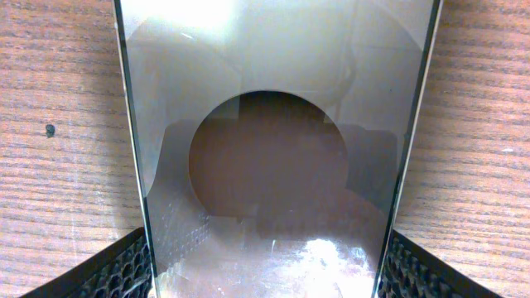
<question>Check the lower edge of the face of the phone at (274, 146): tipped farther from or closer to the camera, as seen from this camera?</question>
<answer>farther</answer>
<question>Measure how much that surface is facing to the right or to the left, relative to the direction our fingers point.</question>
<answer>left by 1°</answer>
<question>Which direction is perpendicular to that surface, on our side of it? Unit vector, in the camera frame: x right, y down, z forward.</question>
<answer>(-0.02, 0.31, -0.95)</answer>
